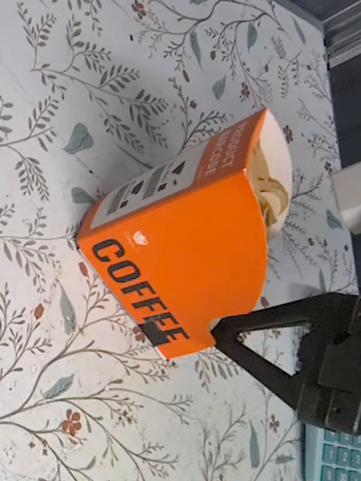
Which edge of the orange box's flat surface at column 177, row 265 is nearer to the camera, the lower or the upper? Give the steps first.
Normal (right, down, forward): (-0.28, 0.63, -0.72)
Result: The upper edge.
